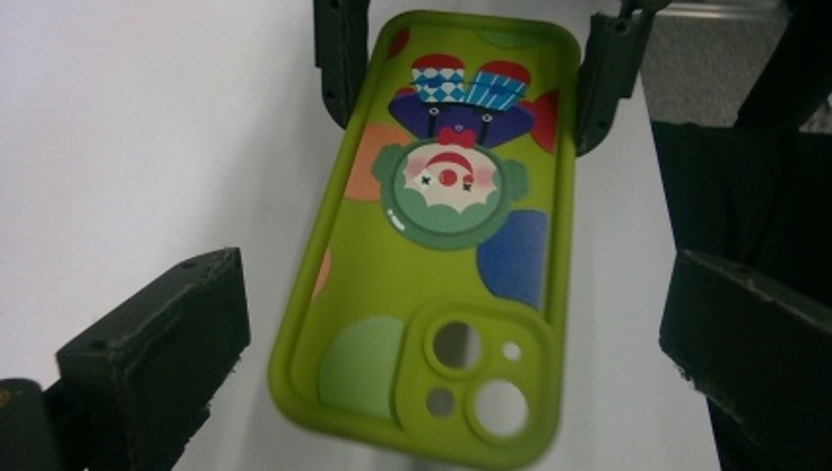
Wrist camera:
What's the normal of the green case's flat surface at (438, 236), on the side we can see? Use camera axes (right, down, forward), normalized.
[-0.05, -0.41, -0.91]

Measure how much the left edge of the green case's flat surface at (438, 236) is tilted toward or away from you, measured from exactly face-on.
0 deg

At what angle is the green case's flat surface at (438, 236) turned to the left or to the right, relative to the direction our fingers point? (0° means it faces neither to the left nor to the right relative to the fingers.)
To the left by 4 deg

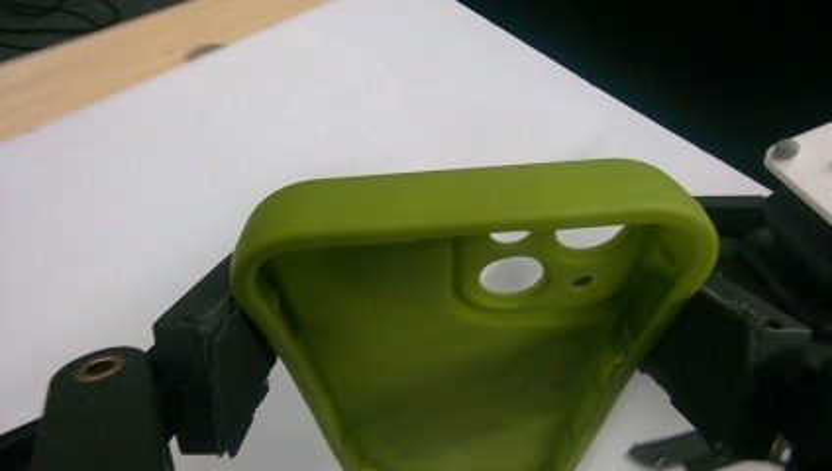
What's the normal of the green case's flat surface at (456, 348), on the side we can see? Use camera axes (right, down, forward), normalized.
[0.06, 0.61, -0.79]

